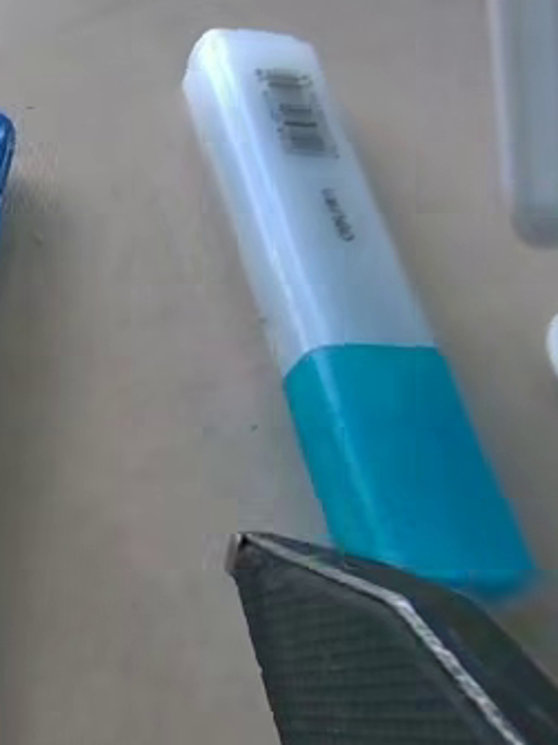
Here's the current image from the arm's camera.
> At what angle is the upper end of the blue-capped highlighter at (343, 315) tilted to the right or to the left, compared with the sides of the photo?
21° left
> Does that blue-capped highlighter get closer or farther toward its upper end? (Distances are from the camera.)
farther
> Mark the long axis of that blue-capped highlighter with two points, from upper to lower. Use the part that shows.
(230, 18) and (451, 607)
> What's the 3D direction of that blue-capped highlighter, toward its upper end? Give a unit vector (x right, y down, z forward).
(-0.25, -0.78, 0.57)
